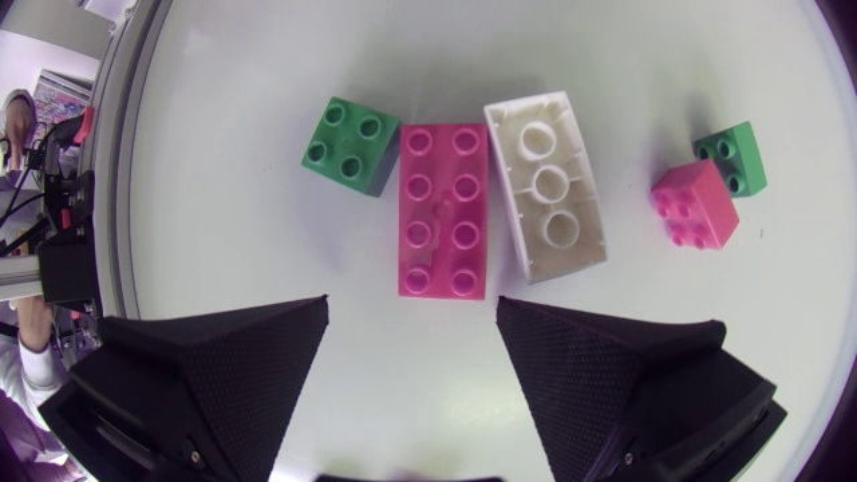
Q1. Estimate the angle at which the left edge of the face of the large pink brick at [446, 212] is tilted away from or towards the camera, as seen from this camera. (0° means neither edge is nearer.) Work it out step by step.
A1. Normal (right, down, forward): (-0.12, 0.05, -0.99)
Result: Away from the camera by 3°

